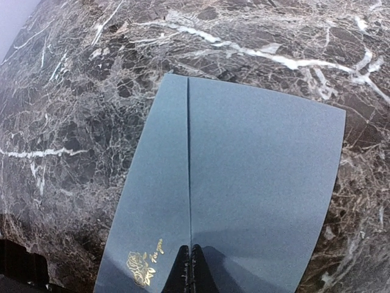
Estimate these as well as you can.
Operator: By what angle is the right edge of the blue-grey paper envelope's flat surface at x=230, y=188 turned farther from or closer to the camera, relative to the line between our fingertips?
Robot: Closer to the camera by 21°.
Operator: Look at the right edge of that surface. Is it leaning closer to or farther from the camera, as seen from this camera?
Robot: Closer to the camera.
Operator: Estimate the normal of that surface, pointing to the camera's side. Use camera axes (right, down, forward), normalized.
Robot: x=-0.35, y=-0.27, z=-0.90
